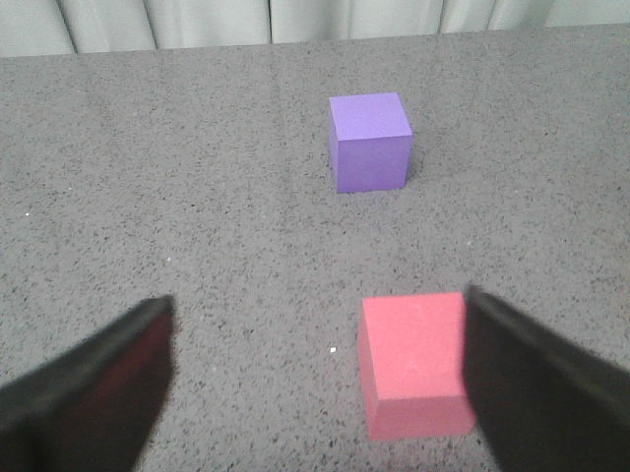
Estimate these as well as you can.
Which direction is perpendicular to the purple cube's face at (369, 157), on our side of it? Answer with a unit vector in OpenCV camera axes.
(0.09, 0.76, -0.64)
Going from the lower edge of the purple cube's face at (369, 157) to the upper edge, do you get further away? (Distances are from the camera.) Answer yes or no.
No
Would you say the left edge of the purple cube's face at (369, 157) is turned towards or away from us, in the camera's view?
Towards
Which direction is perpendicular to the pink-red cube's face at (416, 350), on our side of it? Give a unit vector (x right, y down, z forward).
(-0.03, -0.64, -0.77)
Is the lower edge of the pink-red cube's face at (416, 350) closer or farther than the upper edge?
Closer
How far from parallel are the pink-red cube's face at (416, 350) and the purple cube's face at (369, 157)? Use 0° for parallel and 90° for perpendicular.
89°
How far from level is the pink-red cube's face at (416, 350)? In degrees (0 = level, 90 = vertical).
1°
